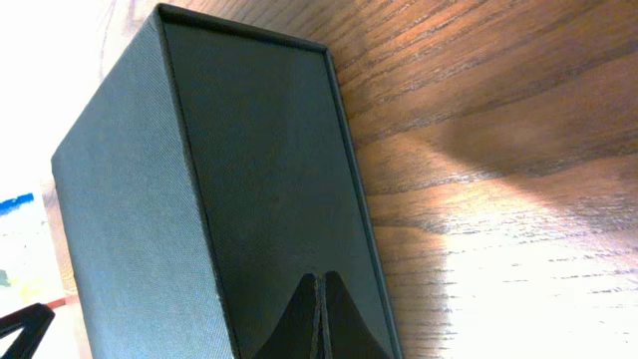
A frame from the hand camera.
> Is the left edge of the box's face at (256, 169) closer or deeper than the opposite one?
Closer.
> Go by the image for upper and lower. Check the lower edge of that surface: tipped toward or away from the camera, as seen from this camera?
Toward.
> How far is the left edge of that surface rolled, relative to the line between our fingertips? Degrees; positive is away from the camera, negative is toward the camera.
-43
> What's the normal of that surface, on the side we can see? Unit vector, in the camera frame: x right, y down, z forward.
x=0.68, y=-0.19, z=-0.71
